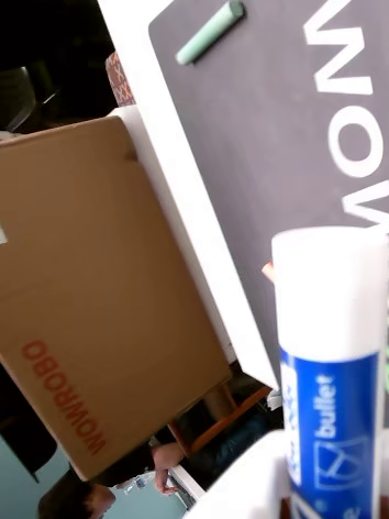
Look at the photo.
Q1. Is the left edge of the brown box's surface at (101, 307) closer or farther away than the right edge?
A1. Closer

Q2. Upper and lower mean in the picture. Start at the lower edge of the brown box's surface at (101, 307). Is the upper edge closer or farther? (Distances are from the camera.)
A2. Closer

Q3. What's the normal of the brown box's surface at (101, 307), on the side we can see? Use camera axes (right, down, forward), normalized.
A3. (0.41, 0.09, -0.91)

